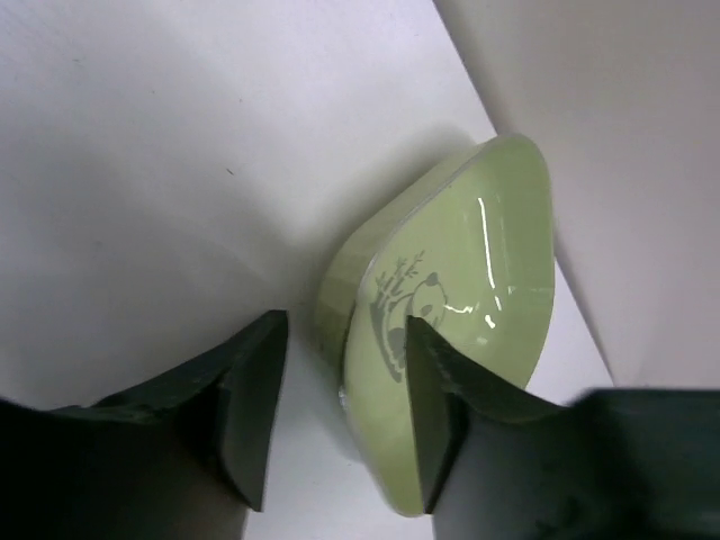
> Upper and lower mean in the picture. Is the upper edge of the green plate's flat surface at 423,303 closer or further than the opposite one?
Closer.
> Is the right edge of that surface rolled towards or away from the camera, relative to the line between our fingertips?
Away.
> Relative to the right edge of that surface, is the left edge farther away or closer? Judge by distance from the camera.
Closer.
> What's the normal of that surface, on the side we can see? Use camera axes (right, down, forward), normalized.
[0.62, 0.21, -0.75]
